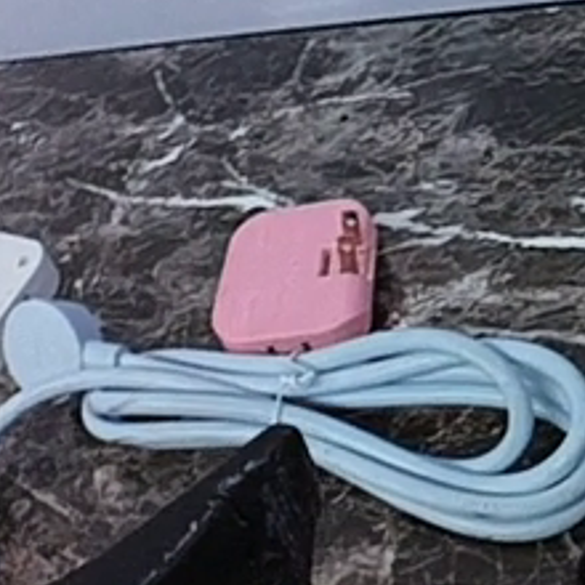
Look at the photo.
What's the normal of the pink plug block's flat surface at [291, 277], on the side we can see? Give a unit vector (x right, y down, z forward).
x=-0.36, y=-0.65, z=-0.67
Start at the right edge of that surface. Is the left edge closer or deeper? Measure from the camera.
deeper
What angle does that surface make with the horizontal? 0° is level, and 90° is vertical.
1 degree
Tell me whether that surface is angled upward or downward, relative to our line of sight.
up
